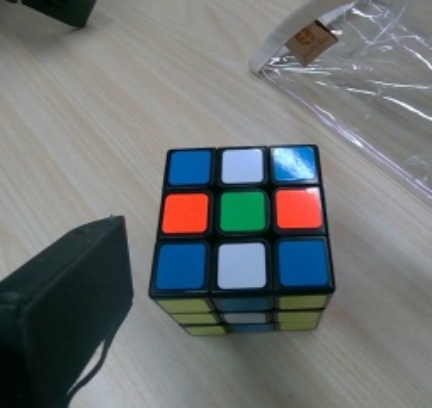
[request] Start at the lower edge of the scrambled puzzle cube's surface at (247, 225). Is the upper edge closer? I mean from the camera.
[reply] nope
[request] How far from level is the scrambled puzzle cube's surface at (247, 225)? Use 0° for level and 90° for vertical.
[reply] 0°
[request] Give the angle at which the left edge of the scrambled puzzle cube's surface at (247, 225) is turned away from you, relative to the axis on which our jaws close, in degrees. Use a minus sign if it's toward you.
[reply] 1
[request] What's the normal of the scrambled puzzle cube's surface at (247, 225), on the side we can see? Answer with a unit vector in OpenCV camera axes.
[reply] (-0.14, -0.50, -0.86)
